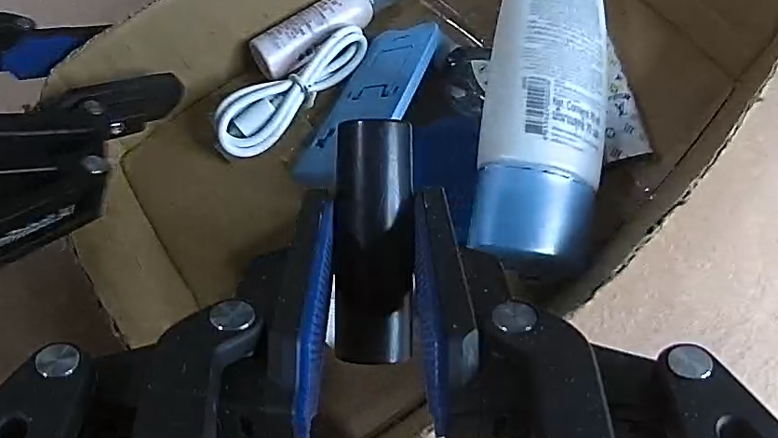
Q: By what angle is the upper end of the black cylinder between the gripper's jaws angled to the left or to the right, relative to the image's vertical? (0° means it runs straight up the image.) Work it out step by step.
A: Ends: upper (373, 120); lower (374, 363)
Result: 0 deg
